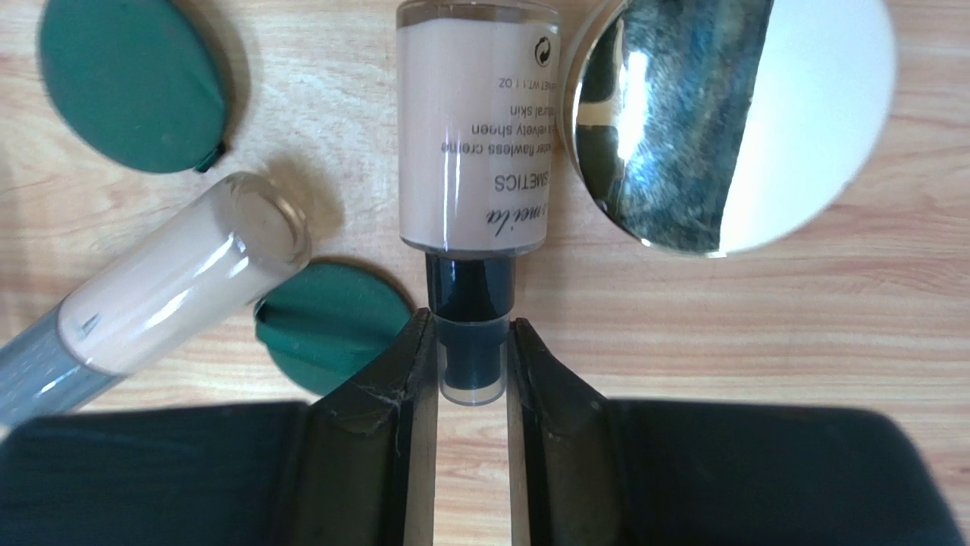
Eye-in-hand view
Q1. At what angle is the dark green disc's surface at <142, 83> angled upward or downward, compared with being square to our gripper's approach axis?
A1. 24° upward

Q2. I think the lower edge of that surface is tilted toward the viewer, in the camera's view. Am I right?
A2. no

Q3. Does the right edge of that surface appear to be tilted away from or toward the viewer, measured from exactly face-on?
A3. toward the viewer

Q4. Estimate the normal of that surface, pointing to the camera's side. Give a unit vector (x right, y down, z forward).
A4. [-0.07, 0.45, -0.89]

